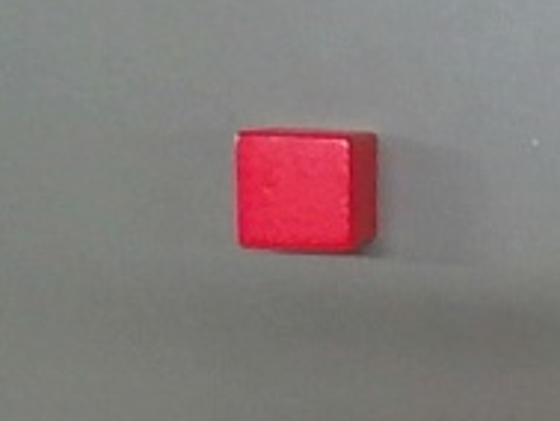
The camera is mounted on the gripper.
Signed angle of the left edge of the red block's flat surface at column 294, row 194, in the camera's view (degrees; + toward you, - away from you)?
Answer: -16
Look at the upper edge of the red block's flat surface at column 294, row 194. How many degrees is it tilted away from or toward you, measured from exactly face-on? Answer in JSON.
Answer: {"direction": "toward", "degrees": 6}
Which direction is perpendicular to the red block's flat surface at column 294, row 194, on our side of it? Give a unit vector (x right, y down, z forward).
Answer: x=-0.28, y=0.11, z=-0.95
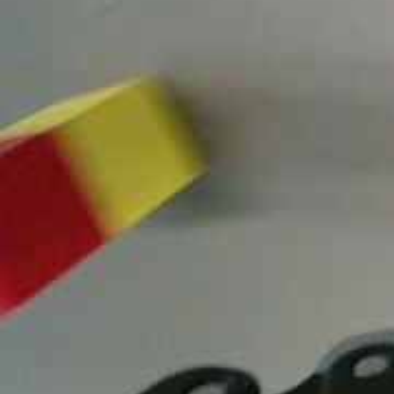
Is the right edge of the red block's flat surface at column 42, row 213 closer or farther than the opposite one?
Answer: farther
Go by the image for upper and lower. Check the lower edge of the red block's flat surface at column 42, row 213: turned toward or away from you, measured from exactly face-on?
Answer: toward
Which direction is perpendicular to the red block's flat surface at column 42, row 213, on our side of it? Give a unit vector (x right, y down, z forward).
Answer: x=0.73, y=-0.18, z=-0.66
